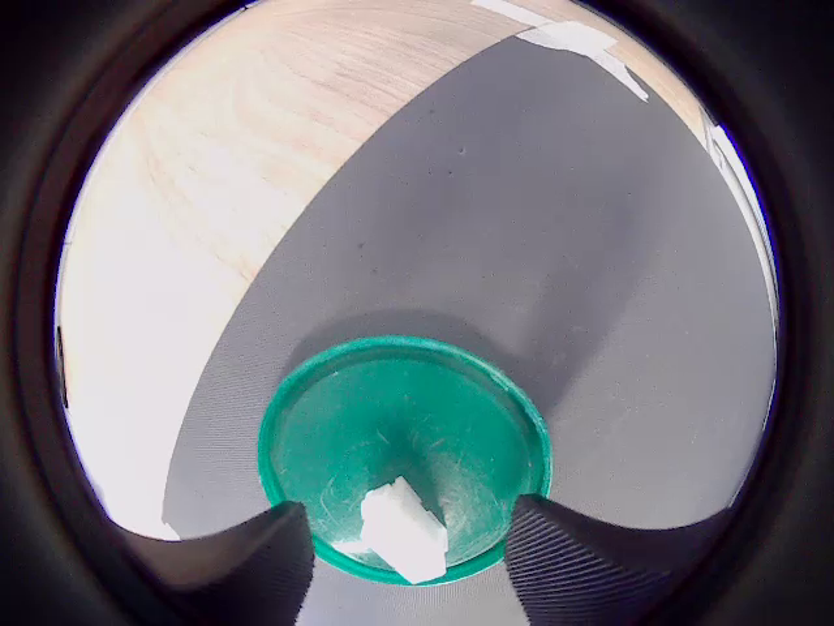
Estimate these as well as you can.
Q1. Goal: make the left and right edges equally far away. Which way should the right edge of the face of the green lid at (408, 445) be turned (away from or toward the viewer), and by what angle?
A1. Turn it away from the viewer by 5°.

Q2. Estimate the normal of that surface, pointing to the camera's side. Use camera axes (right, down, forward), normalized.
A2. (-0.05, -0.02, -1.00)

